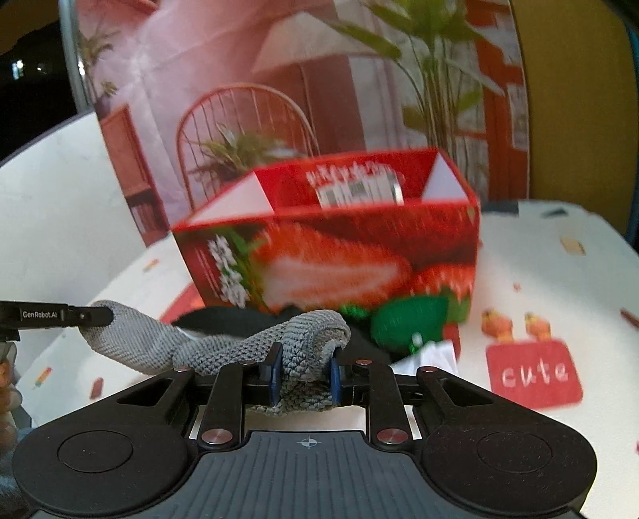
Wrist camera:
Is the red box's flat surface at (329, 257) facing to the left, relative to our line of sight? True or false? true
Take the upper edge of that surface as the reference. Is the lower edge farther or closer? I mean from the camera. farther
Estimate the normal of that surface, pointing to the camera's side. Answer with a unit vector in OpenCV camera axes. (-0.25, 0.52, -0.82)
